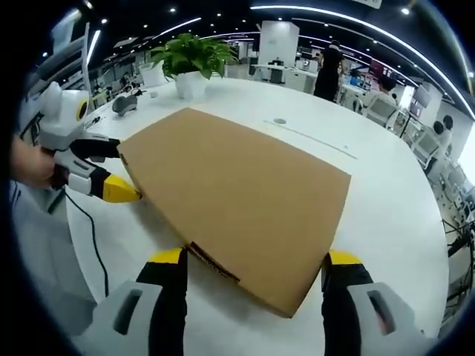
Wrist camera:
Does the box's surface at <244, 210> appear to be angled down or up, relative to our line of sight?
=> Up.
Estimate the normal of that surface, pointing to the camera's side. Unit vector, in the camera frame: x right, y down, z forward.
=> (-0.02, -0.66, -0.75)
